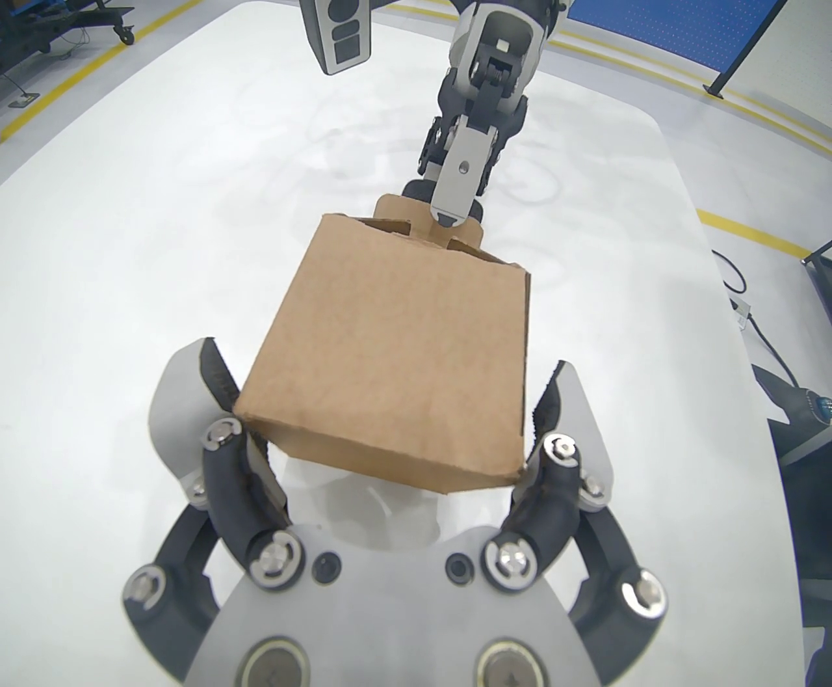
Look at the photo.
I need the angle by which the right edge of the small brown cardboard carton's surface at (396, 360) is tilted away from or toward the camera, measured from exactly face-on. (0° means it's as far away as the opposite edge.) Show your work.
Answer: Normal (right, down, forward): [0.20, -0.48, -0.85]
Result: 9 deg away
